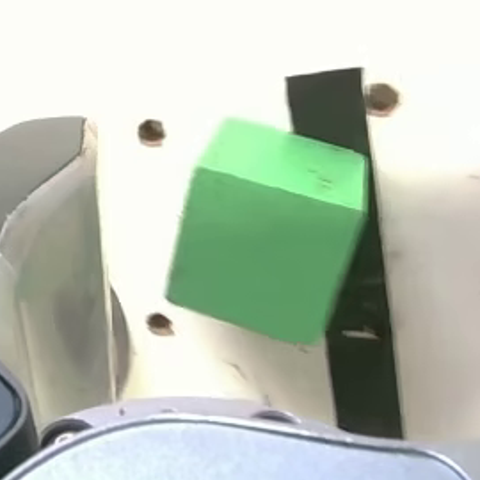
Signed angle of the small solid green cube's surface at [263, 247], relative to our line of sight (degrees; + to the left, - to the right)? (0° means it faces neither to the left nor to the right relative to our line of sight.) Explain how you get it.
Normal (right, down, forward): x=-0.16, y=0.44, z=-0.88
Result: 8
